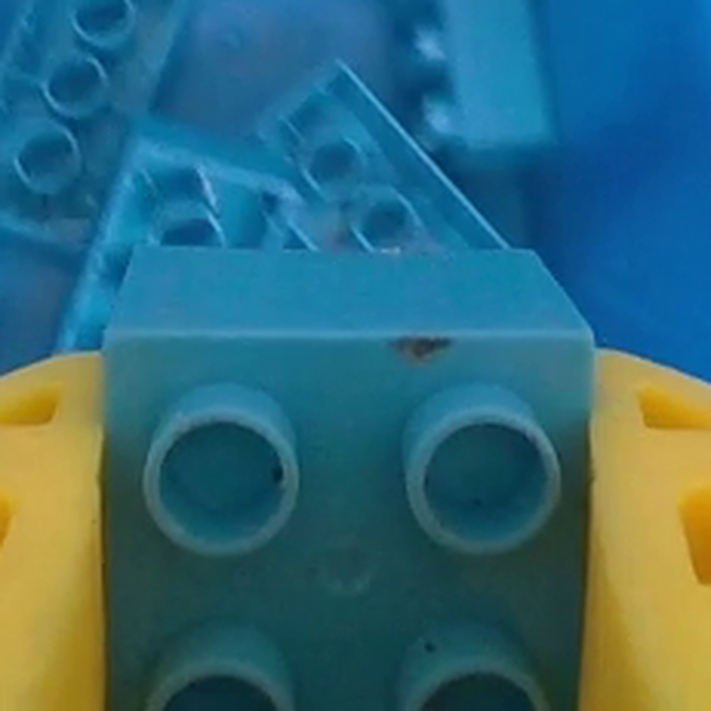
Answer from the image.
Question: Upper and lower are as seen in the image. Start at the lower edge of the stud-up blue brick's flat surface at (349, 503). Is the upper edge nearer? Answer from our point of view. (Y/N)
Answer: Y

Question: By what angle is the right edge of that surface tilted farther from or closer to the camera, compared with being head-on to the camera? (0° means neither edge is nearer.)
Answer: 3° farther.

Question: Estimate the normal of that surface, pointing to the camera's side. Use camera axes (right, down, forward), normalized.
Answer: [0.05, 0.34, -0.94]

